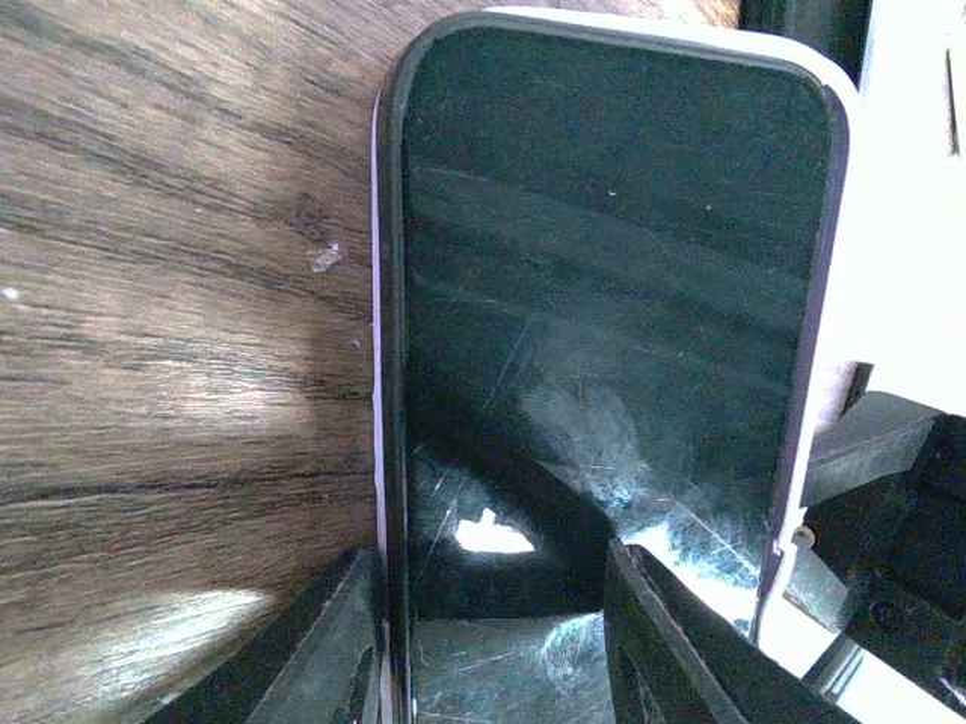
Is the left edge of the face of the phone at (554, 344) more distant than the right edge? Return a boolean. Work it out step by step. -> Normal (right, down, forward): (0.32, 0.20, -0.93)
Result: False
